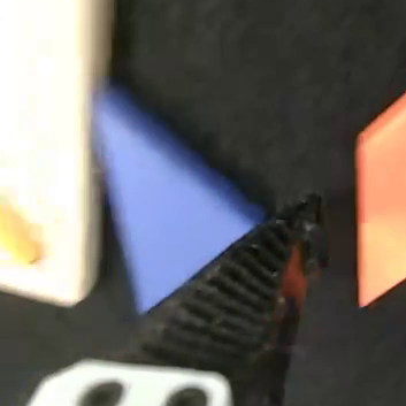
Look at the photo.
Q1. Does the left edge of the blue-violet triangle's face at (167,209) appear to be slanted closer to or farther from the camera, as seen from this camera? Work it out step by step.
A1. Normal (right, down, forward): (-0.34, 0.55, -0.76)
Result: Farther from the camera

